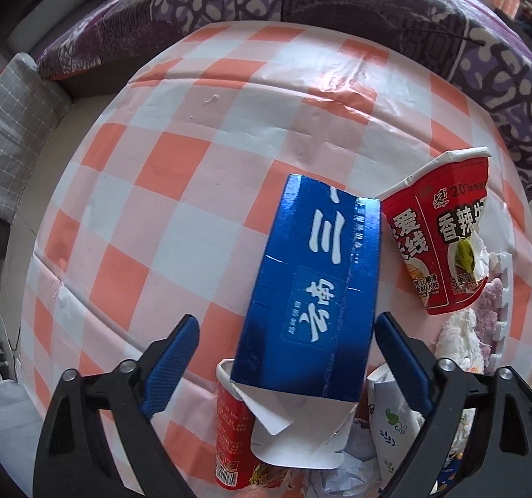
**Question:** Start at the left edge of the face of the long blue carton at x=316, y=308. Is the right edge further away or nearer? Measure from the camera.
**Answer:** further away

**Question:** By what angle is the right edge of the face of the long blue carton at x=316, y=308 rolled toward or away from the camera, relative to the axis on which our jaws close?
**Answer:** away from the camera by 8°

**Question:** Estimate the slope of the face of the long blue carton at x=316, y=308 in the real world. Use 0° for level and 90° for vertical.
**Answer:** 20°

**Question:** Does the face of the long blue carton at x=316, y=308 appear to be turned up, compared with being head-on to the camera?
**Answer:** yes

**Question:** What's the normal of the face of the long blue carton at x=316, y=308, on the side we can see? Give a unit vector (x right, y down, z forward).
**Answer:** (0.07, -0.44, -0.90)

